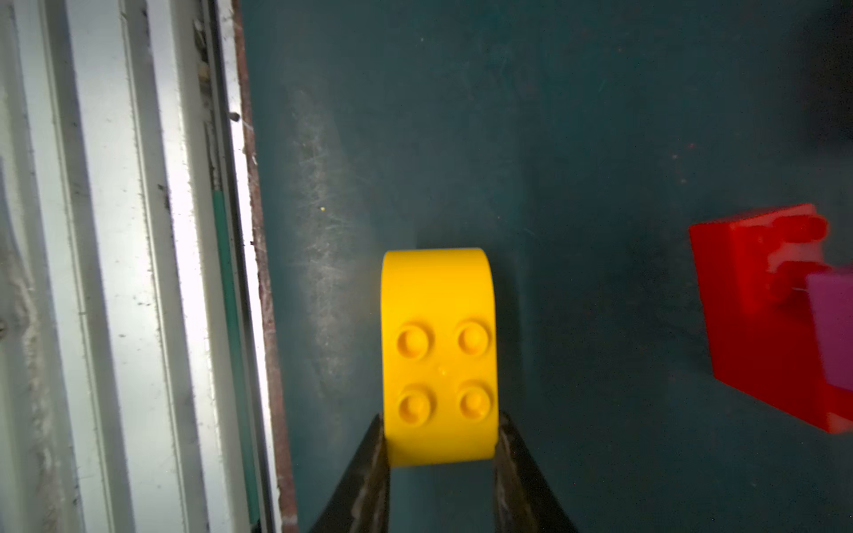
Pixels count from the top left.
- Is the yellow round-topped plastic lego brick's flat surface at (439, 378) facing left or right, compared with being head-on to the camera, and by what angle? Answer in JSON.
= {"direction": "right", "degrees": 6}
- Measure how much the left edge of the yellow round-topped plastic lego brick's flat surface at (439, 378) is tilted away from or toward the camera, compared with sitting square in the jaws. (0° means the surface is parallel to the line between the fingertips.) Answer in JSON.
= {"direction": "toward", "degrees": 4}
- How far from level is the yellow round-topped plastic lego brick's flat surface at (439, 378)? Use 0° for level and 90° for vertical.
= 6°
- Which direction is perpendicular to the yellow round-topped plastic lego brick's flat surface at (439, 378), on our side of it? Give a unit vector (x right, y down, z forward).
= (0.05, -0.05, -1.00)
